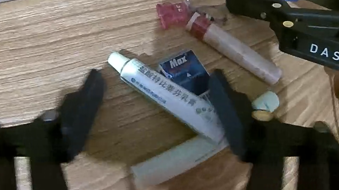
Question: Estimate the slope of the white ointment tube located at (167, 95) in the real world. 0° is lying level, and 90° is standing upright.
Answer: 12°.

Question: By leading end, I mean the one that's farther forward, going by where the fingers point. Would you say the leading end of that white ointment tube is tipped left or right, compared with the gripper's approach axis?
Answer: Left.

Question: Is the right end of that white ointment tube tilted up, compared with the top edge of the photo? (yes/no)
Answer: No.

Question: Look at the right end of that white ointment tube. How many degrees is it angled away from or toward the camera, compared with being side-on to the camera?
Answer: Toward by 10°.

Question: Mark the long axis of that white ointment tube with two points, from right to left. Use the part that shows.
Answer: (226, 134) and (110, 53)

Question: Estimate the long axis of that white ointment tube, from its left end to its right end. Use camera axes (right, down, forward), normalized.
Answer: (0.80, 0.57, -0.16)

